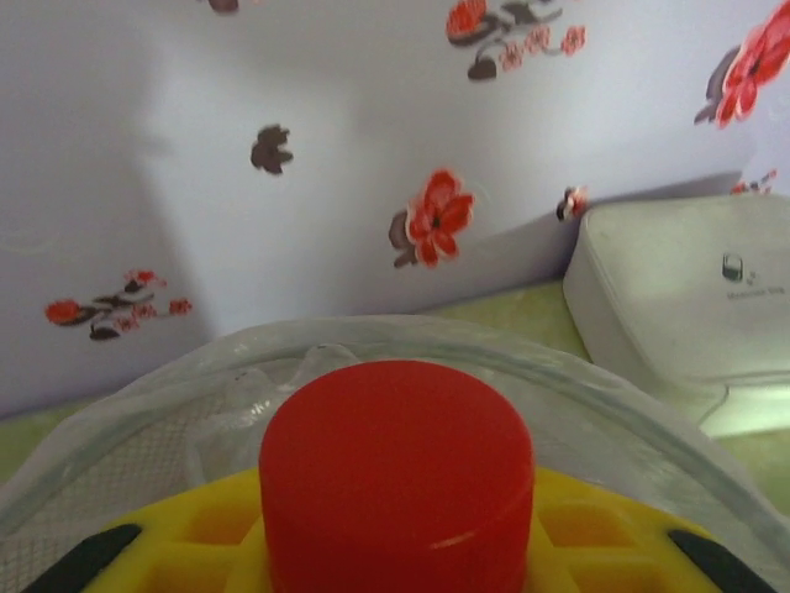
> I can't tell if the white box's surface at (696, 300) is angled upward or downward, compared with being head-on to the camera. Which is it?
up
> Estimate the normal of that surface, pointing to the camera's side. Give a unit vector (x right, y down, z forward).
x=-0.01, y=-0.64, z=-0.77
